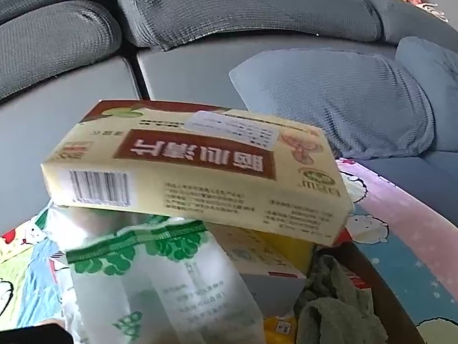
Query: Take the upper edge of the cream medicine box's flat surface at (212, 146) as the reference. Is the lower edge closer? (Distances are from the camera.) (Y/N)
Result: Y
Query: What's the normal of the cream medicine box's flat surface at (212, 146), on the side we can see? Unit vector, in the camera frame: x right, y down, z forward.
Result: [0.16, -0.84, -0.52]
